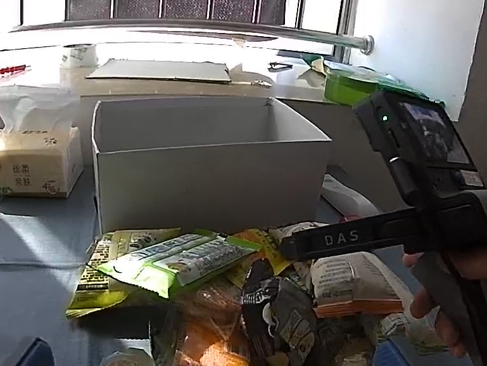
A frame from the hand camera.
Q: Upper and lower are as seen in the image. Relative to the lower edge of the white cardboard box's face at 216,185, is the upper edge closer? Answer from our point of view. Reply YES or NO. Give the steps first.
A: Normal (right, down, forward): x=0.40, y=0.44, z=-0.80
Result: YES
